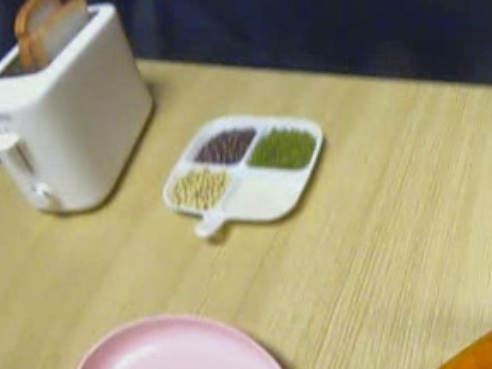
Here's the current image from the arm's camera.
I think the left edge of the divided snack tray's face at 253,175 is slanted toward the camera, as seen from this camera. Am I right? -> No.
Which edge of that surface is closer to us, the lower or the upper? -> The lower edge.
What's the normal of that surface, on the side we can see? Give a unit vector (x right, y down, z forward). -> [-0.29, -0.69, -0.66]
